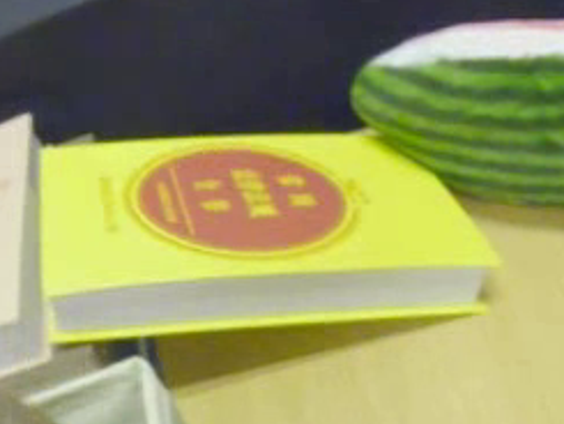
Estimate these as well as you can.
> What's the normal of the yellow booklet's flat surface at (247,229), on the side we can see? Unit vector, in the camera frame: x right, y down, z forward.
[0.10, -0.85, -0.52]
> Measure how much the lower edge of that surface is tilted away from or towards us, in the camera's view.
towards us by 57°
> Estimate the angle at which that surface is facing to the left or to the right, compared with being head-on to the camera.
to the right by 8°
